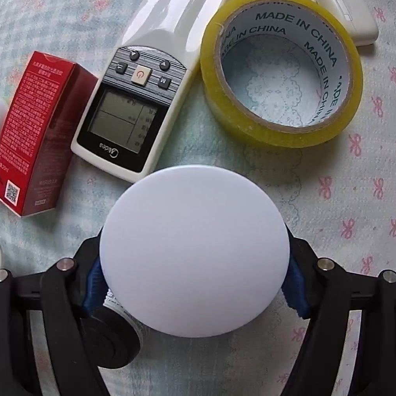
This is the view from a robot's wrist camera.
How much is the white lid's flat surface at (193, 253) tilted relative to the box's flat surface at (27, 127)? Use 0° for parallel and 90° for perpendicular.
5 degrees
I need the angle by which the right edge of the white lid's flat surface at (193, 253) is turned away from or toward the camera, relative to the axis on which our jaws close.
2 degrees toward
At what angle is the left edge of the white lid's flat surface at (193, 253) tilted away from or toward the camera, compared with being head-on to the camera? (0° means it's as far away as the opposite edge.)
2 degrees away
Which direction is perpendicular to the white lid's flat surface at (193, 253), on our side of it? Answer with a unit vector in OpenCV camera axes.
[-0.02, 0.06, -1.00]
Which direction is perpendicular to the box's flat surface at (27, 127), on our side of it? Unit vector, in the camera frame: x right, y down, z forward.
[-0.03, 0.15, -0.99]
